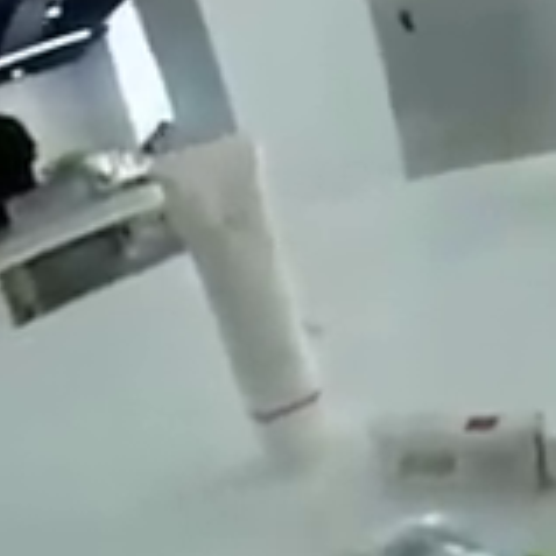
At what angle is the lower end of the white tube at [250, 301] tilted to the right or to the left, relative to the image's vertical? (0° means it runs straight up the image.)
Right by 19°.
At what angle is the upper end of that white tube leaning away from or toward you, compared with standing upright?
Away by 1°.
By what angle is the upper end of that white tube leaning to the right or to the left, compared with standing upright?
Left by 1°.
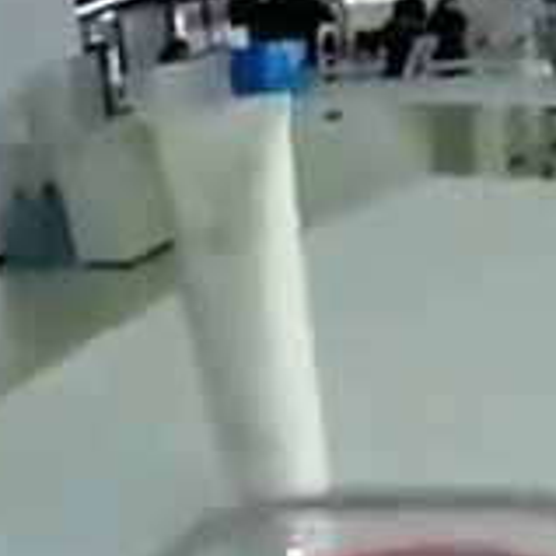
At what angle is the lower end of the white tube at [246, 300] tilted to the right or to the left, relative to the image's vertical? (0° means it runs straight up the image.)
Right by 9°.
